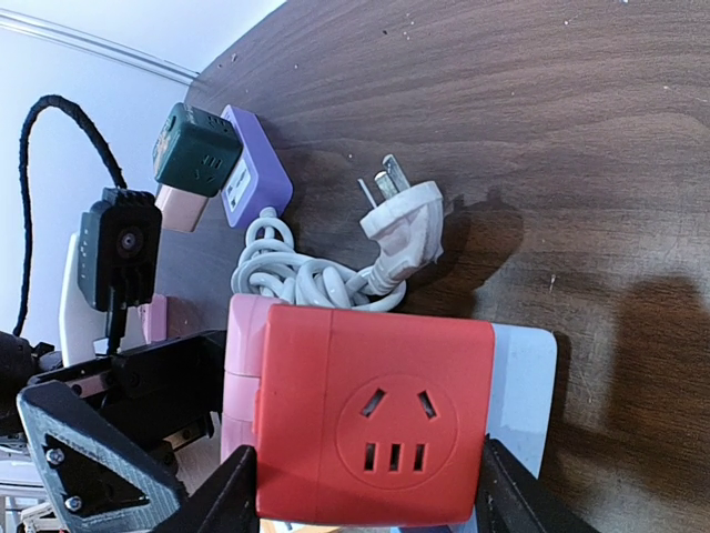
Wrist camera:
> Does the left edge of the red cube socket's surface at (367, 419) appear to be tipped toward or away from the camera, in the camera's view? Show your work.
Normal (right, down, forward): x=0.12, y=-0.16, z=-0.98
Result: Toward.
